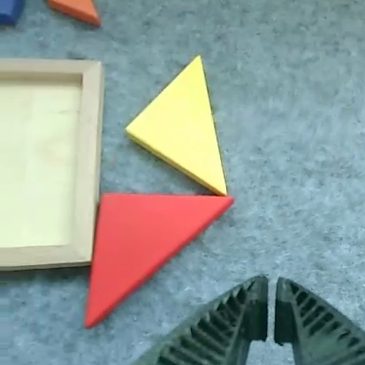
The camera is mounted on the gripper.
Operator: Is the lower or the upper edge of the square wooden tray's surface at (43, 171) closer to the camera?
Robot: The lower edge
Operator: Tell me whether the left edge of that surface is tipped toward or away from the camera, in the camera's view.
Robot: Away from the camera
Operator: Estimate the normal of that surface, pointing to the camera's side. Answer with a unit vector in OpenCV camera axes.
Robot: (-0.08, -0.42, -0.91)
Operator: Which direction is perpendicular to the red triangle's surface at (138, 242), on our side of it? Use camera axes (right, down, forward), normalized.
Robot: (-0.10, -0.39, -0.92)
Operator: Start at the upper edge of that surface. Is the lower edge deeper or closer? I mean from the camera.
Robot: Closer
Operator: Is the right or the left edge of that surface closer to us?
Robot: The right edge
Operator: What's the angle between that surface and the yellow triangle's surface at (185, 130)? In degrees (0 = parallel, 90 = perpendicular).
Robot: 2°
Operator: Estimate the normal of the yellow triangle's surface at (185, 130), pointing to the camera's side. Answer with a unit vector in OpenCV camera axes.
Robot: (-0.08, -0.42, -0.90)
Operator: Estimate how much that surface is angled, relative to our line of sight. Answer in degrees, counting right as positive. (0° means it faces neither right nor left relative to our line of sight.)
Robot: -5
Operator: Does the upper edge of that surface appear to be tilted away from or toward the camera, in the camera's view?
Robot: Away from the camera
